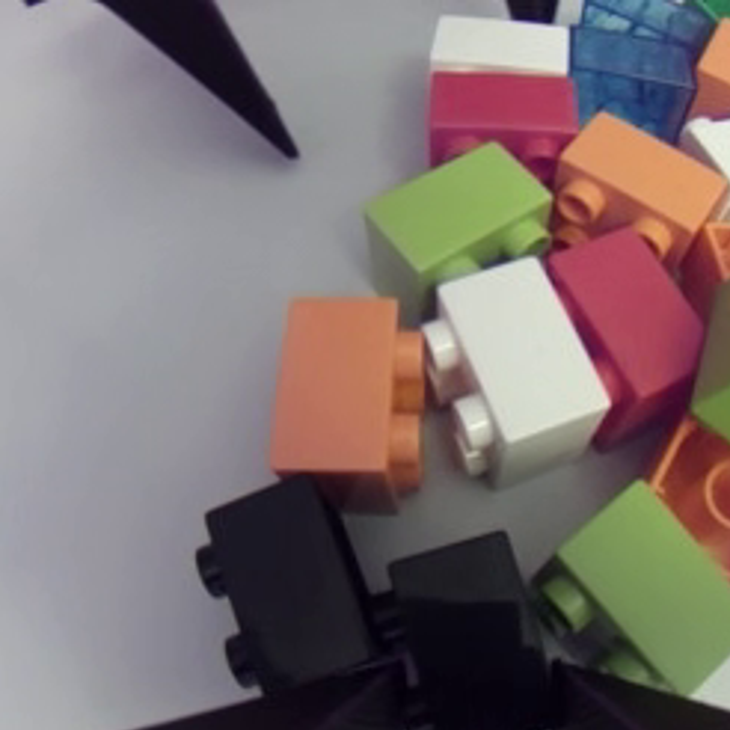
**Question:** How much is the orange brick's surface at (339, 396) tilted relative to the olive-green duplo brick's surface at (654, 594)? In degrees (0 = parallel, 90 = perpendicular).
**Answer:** 0 degrees

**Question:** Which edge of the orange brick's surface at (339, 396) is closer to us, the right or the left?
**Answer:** Right

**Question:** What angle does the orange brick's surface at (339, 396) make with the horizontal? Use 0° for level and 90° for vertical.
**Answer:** 1 degree

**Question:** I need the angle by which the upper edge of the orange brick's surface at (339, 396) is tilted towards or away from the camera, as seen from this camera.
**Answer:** 22 degrees away

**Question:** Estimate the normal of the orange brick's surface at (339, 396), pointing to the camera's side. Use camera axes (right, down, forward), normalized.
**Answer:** [-0.11, -0.42, -0.90]

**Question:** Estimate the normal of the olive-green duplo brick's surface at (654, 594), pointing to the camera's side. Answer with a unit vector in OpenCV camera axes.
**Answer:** [-0.11, -0.43, -0.90]

